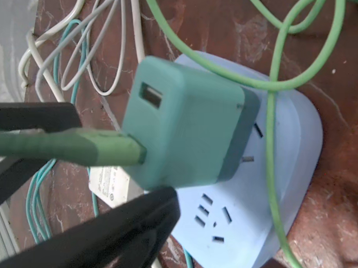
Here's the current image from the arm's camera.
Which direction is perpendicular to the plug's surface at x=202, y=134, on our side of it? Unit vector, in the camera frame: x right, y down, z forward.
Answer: x=0.55, y=0.42, z=-0.72
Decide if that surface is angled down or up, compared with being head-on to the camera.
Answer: Down
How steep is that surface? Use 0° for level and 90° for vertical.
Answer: 88°
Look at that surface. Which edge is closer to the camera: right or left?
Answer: Left
